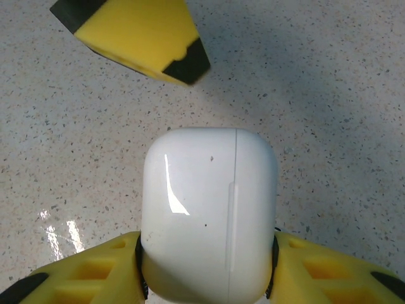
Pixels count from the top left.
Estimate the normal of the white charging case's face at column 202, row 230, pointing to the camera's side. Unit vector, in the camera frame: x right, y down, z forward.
[-0.07, -0.03, -1.00]
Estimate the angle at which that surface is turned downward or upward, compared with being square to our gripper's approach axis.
27° up
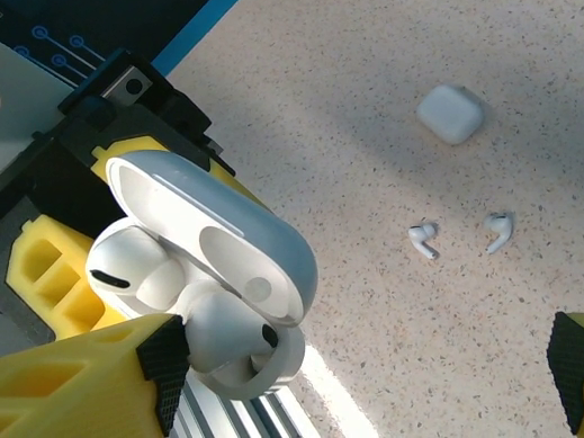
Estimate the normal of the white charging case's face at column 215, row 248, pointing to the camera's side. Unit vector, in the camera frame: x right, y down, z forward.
[-0.59, 0.45, -0.67]
